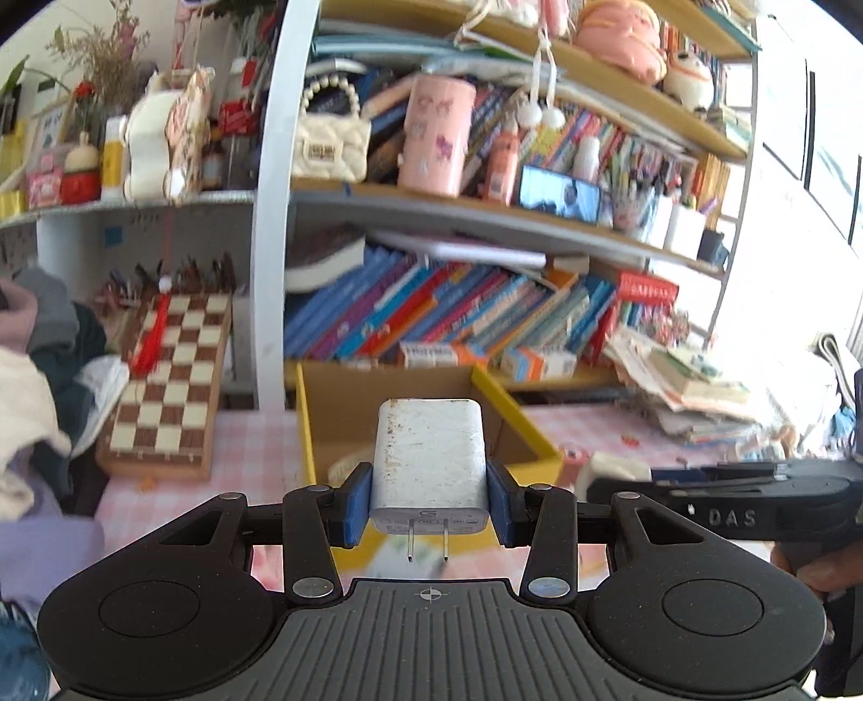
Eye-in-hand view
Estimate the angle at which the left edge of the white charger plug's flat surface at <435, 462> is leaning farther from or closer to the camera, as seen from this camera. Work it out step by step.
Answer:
Normal (right, down, forward): x=-0.04, y=-0.79, z=-0.61
Result: Farther from the camera by 2°
